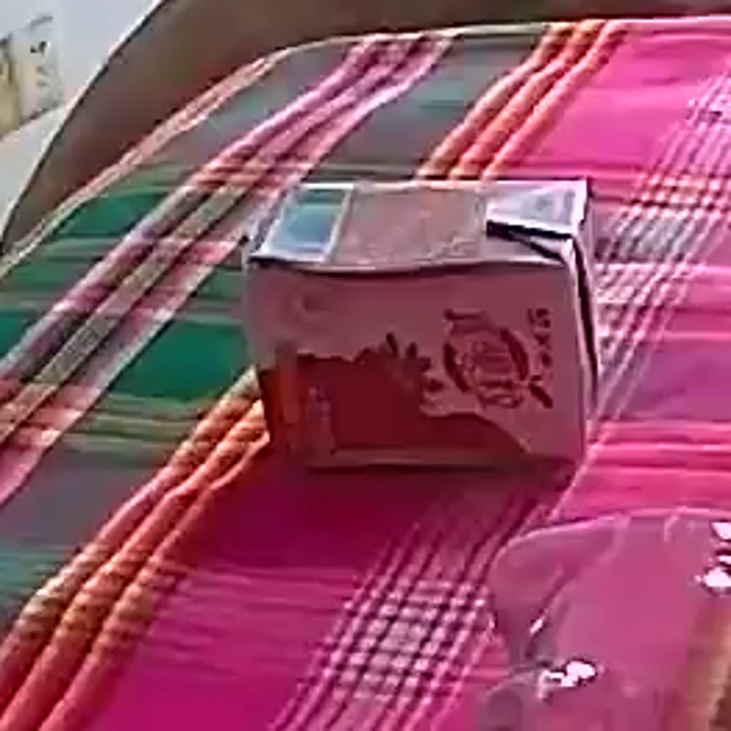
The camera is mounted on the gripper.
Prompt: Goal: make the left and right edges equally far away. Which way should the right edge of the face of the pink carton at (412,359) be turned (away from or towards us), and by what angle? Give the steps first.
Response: Normal (right, down, forward): x=-0.23, y=0.47, z=-0.85
Result: turn it away from us by 13 degrees

